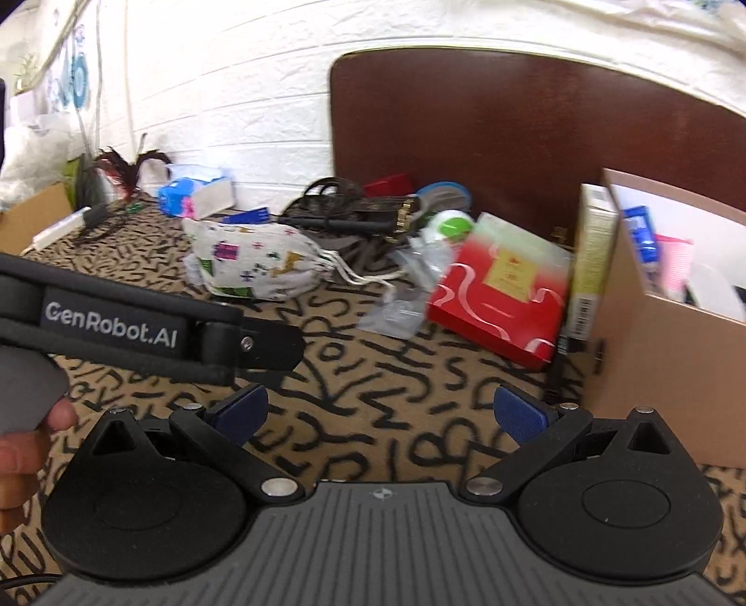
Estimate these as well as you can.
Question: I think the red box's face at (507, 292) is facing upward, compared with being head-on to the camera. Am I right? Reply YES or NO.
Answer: YES

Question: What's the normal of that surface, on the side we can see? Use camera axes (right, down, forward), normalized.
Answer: x=0.03, y=-0.60, z=-0.80

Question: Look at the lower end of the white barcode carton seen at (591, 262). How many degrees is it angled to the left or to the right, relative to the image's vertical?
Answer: 10° to the left

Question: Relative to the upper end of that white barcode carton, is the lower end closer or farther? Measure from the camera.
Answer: farther

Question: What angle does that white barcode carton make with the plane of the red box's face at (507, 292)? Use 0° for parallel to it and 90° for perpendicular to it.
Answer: 67°

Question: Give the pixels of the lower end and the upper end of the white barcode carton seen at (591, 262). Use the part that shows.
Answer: (575, 338) and (601, 186)

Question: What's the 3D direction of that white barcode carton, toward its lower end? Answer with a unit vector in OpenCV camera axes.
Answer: x=0.12, y=0.84, z=0.52

